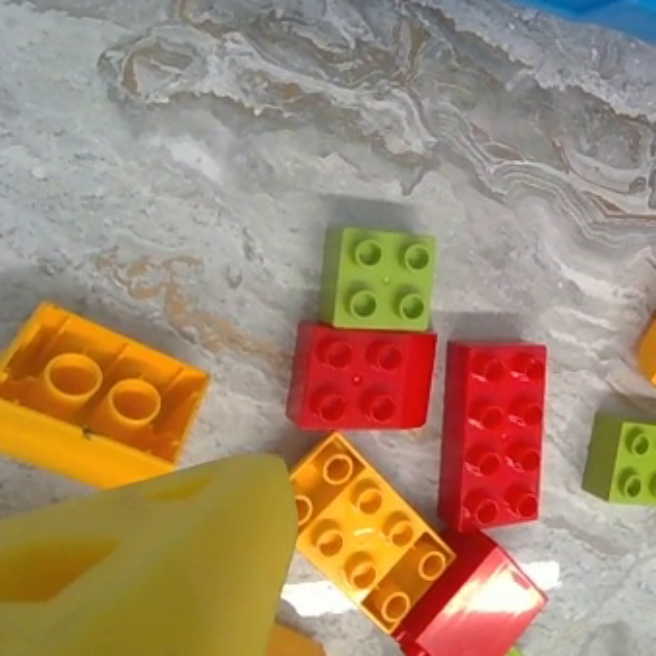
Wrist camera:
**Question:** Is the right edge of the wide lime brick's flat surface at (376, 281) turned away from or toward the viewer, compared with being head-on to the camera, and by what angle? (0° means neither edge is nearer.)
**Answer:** Away from the viewer by 17°.

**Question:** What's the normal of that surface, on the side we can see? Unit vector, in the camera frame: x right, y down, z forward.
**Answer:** (0.23, 0.10, -0.97)

